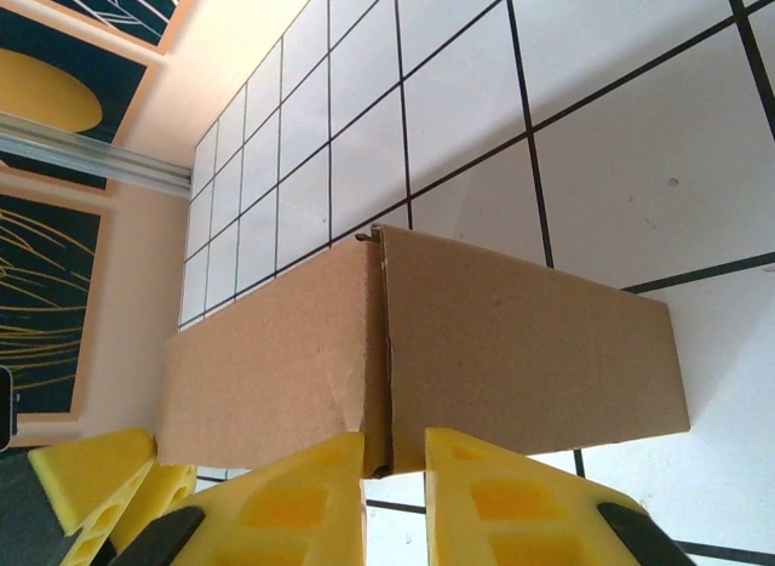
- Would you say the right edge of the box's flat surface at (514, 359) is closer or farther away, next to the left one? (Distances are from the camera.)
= Farther away
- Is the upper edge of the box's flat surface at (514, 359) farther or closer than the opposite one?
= Farther
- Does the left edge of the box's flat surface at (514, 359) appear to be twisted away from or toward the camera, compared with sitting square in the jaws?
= Toward the camera
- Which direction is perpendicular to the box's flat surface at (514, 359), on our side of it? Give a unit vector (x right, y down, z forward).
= [0.63, -0.21, -0.75]
